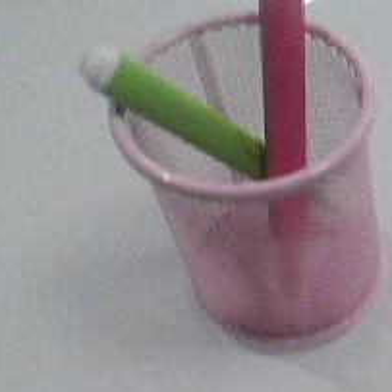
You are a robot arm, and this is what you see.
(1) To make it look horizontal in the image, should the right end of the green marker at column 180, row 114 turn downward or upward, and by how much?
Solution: turn it up by 30°
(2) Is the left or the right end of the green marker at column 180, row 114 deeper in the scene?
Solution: right
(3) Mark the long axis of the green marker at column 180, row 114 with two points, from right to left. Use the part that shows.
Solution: column 271, row 166 and column 82, row 57
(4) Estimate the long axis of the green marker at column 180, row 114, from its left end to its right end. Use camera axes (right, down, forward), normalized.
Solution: x=0.75, y=0.36, z=0.56
